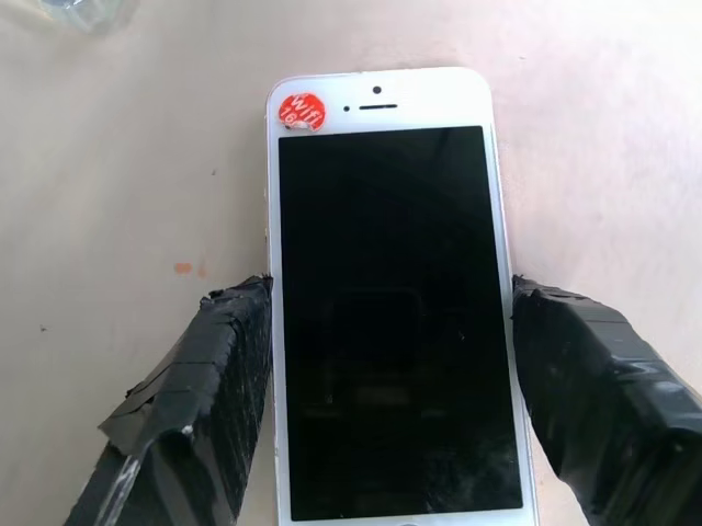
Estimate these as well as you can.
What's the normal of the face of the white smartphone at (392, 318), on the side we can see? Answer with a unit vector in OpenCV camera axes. (-0.01, -0.21, -0.98)
